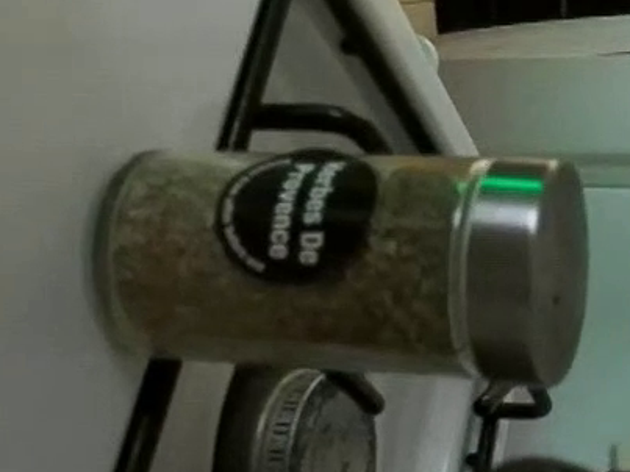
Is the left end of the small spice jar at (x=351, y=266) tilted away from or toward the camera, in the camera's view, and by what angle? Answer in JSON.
{"direction": "away", "degrees": 25}
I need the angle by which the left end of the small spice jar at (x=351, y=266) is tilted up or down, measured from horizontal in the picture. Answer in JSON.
{"direction": "up", "degrees": 5}
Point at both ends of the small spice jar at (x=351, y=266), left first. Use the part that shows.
(x=95, y=244) and (x=586, y=287)
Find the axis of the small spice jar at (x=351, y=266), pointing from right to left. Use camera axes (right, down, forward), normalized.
(-0.90, -0.07, 0.43)
